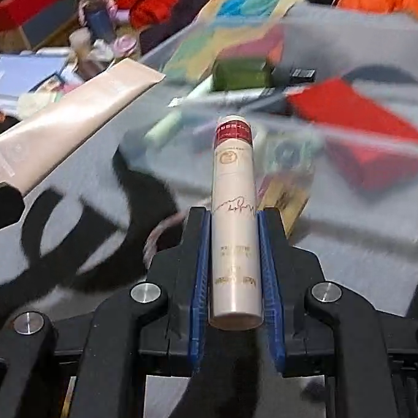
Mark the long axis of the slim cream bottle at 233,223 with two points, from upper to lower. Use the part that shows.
231,115 and 235,330
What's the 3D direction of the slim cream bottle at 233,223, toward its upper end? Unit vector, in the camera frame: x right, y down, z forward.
(0.03, -0.78, 0.62)
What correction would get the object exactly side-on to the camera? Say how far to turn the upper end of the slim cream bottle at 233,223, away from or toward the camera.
turn it toward the camera by 40°
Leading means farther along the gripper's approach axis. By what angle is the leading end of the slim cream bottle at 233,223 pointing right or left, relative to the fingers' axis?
0°
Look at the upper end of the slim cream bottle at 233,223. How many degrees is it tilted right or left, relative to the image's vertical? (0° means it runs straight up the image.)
left by 1°
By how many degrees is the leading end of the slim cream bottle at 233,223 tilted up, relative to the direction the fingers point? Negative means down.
24
